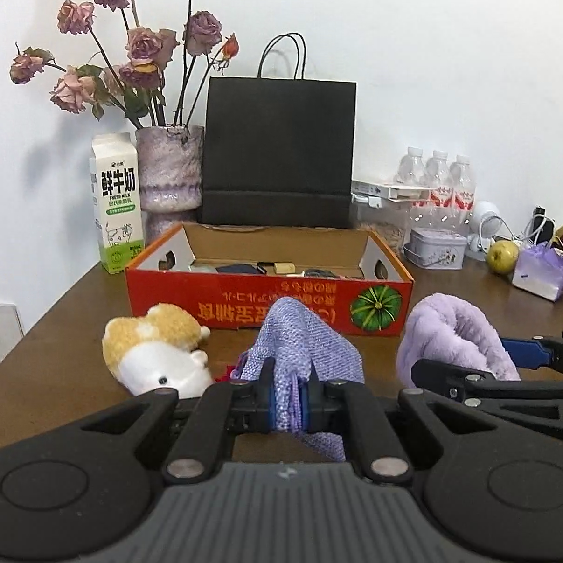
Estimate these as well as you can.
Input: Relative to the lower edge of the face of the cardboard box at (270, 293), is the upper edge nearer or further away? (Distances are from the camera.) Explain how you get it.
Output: Normal (right, down, forward): (-0.03, 0.42, -0.91)
Result: Nearer
